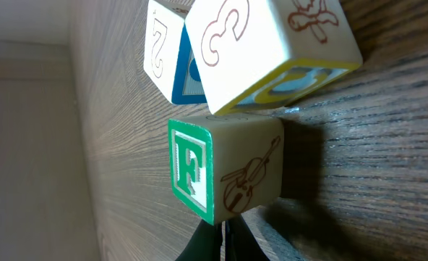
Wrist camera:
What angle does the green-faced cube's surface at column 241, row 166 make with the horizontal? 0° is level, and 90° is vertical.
88°
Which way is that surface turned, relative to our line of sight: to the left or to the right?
Right
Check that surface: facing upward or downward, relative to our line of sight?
Down
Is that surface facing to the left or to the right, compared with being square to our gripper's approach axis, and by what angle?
36° right
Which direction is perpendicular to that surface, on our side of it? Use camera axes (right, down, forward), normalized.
x=0.53, y=0.14, z=-0.84
